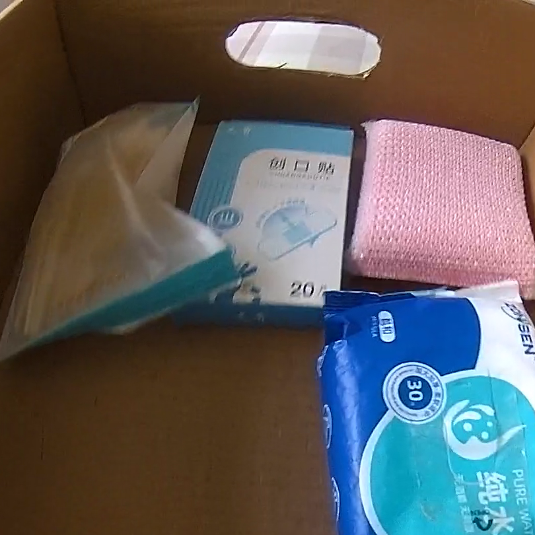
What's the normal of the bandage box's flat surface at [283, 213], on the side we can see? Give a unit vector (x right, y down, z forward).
(-0.04, -0.54, -0.84)
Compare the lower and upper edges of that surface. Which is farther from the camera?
The upper edge
